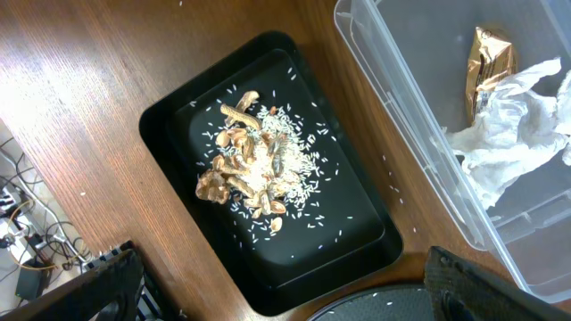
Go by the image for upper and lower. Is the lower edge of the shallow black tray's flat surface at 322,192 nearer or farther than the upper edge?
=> farther
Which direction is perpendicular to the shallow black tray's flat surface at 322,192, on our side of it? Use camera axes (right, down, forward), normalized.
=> (-0.09, 0.19, -0.98)
